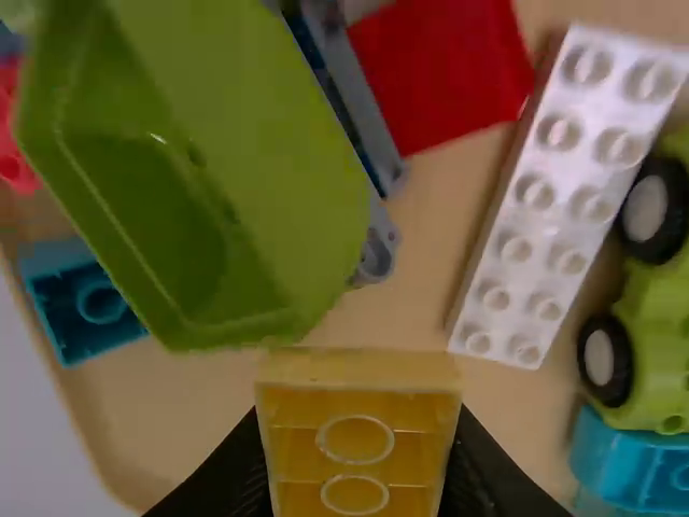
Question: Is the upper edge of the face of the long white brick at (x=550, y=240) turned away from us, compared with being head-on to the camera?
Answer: No.

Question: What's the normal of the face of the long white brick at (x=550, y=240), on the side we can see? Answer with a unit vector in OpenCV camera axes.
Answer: [-0.17, 0.41, -0.90]

